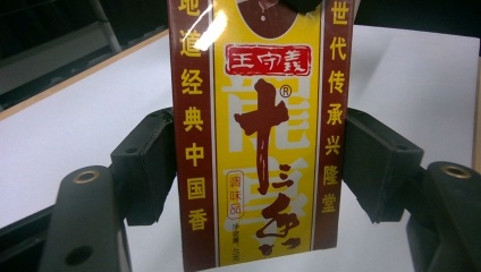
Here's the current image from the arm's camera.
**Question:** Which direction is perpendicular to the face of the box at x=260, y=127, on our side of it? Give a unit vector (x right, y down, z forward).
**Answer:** [0.16, 0.17, -0.97]

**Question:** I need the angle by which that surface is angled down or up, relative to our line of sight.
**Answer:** down by 8°

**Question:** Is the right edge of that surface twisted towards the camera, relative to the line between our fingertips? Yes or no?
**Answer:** no

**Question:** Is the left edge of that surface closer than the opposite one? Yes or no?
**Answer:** yes

